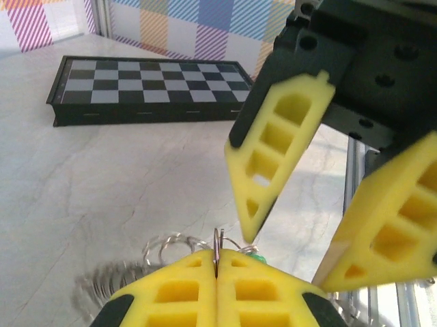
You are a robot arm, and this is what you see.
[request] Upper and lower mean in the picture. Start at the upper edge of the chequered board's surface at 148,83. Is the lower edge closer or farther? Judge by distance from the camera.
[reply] closer
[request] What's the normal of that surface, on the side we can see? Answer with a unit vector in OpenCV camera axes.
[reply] (0.15, -0.74, -0.65)
